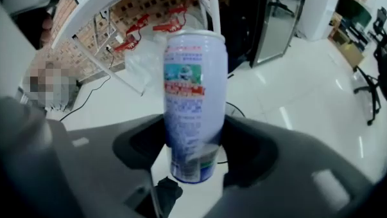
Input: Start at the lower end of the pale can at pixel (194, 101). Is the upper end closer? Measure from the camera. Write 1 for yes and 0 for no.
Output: 1
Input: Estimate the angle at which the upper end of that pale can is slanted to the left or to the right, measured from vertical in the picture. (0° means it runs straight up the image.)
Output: 2° left
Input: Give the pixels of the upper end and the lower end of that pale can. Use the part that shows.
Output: (191, 30) and (196, 183)
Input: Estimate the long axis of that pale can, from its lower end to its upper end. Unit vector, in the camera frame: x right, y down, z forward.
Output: [-0.03, -0.89, -0.45]
